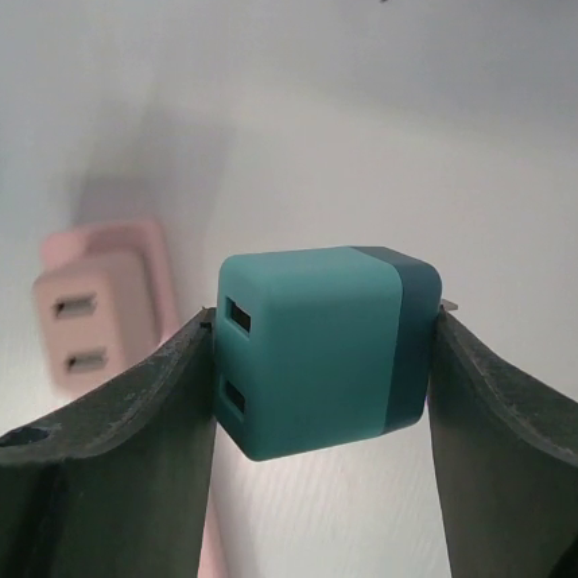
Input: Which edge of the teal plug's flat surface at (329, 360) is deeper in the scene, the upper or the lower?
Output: Lower.
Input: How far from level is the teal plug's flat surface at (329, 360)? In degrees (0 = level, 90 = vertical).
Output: 28 deg.
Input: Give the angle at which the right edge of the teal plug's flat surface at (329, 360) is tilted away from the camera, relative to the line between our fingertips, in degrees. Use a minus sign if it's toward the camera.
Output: 26
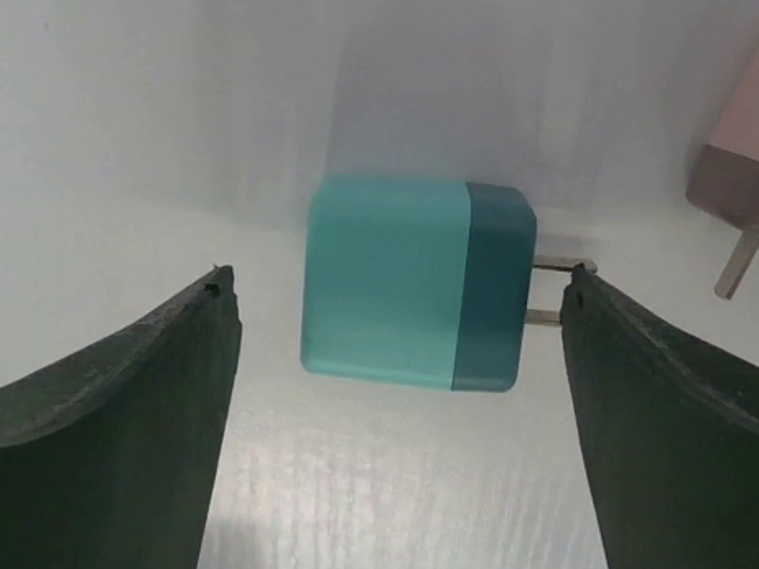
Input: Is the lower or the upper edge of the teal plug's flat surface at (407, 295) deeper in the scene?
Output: Lower.
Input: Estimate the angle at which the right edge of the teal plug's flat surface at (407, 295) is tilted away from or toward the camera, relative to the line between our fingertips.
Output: 4 deg toward.
